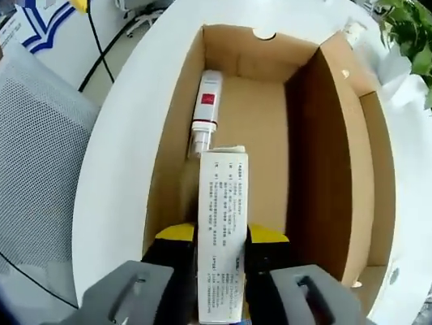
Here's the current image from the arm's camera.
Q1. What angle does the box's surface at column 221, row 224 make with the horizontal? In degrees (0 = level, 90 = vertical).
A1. 3 degrees

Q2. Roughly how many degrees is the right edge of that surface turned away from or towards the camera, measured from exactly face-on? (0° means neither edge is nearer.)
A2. 2 degrees away

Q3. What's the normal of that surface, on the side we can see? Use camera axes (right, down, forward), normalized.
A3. (0.00, -0.30, -0.95)

